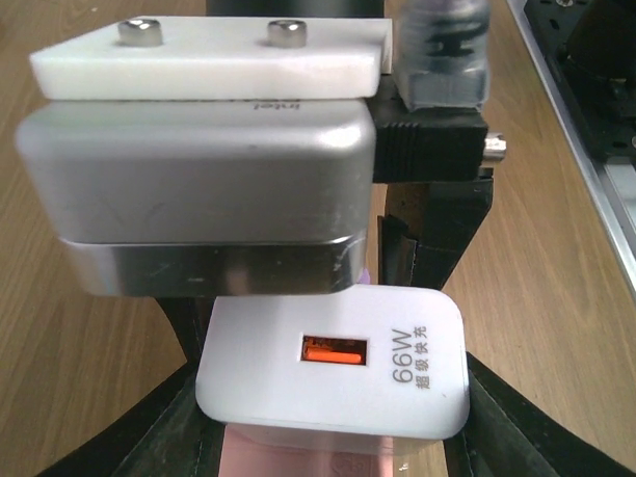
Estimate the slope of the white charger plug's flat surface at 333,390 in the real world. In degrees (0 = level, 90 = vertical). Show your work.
Normal (right, down, forward): [-0.08, -0.45, -0.89]
Up: [0.01, -0.50, -0.87]
Result: 6°

